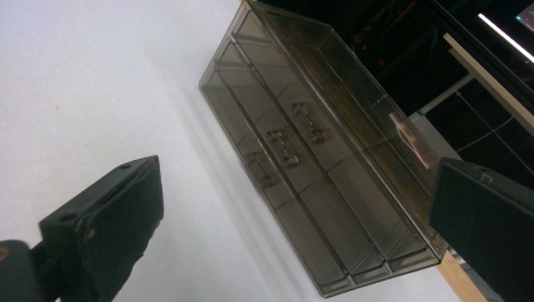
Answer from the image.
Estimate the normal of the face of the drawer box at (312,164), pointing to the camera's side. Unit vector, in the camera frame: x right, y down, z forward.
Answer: [-0.65, 0.15, -0.75]
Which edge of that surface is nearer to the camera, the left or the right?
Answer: the right edge
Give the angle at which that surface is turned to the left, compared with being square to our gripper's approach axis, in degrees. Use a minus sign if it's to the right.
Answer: 41
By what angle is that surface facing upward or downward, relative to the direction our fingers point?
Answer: upward by 5°
